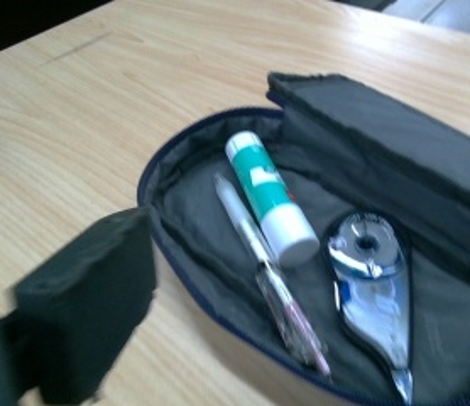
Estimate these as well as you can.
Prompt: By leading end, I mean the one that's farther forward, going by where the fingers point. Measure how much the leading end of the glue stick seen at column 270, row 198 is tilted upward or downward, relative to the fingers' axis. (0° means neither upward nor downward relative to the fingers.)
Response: 33° up

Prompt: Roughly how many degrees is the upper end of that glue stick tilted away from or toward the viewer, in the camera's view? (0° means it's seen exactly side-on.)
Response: 39° away

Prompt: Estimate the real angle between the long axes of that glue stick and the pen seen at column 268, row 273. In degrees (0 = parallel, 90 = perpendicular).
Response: 3°

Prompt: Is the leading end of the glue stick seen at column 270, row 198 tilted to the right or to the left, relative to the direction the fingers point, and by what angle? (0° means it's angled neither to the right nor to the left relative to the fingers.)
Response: 28° left

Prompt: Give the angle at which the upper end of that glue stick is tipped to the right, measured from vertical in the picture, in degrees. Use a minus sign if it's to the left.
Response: -28

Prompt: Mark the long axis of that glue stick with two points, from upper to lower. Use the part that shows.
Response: column 236, row 134 and column 303, row 262

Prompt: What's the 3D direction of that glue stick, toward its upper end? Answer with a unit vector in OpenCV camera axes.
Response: x=-0.31, y=-0.72, z=0.62

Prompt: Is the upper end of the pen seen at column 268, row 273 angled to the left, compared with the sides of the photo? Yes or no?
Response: yes

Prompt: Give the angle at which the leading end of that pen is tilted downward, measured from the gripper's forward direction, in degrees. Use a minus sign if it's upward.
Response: -35

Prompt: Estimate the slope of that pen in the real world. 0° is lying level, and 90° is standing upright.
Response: 3°

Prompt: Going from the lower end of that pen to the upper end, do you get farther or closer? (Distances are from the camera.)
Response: farther

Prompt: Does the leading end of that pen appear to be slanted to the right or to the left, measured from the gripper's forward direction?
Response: left

